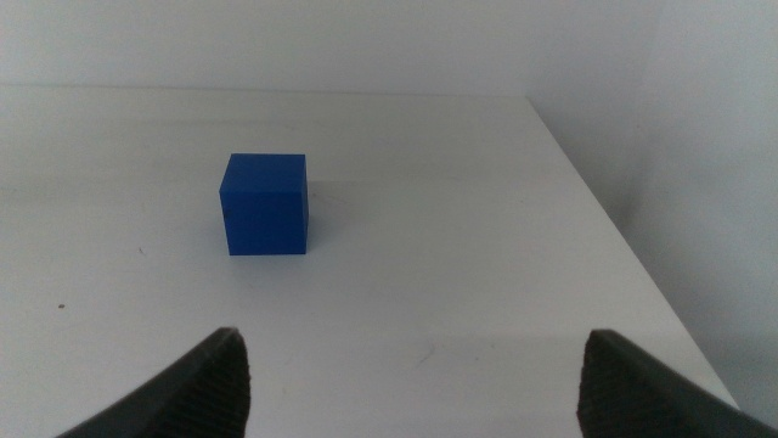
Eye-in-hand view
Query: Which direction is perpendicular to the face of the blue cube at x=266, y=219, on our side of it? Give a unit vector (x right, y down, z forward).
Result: x=0.10, y=0.61, z=-0.79
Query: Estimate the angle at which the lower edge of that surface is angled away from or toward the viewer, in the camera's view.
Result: 38° away
